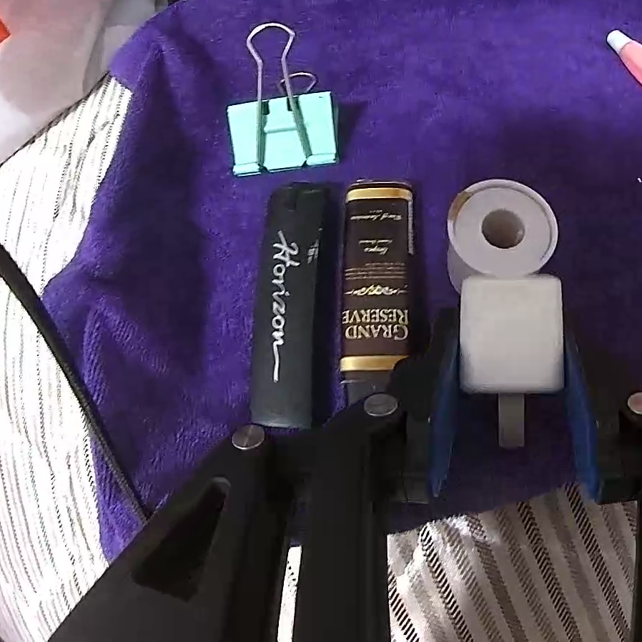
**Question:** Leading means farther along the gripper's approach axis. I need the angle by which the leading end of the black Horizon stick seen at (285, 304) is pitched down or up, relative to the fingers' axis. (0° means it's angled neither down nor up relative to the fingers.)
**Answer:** up by 46 deg

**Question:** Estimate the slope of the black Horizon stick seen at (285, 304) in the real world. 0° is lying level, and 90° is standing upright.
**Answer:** 1 deg

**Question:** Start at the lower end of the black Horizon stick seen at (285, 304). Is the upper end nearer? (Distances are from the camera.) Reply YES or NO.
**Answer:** NO

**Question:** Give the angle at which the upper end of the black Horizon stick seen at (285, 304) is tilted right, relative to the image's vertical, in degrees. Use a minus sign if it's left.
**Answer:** 6

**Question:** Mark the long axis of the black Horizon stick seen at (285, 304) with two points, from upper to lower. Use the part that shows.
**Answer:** (304, 181) and (278, 428)

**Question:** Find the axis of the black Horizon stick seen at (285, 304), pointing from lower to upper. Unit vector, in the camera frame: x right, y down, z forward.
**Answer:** (0.09, -0.97, 0.23)

